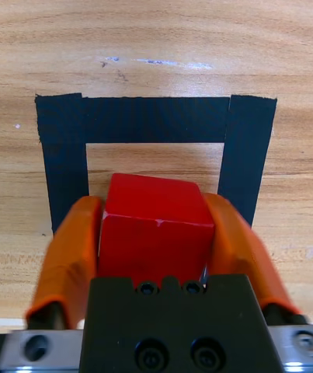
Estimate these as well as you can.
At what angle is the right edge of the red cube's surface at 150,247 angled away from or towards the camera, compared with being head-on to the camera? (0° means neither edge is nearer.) 5 degrees away from the camera
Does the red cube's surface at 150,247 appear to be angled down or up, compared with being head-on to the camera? Down
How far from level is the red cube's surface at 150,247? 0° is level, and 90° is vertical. 2 degrees
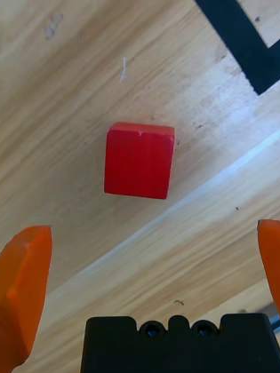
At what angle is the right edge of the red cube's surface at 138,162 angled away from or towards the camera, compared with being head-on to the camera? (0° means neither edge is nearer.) 5 degrees towards the camera
